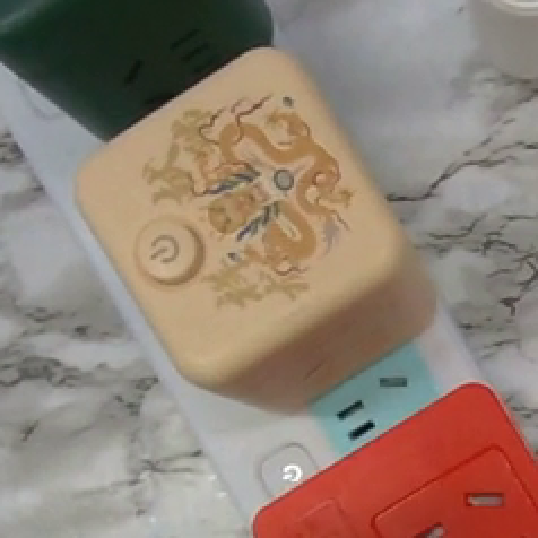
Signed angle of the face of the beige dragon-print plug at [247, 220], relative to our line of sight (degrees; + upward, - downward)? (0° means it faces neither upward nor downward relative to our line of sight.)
17
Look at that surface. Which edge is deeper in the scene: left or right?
Left
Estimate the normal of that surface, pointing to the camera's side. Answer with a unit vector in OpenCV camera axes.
x=-0.28, y=-0.24, z=-0.93
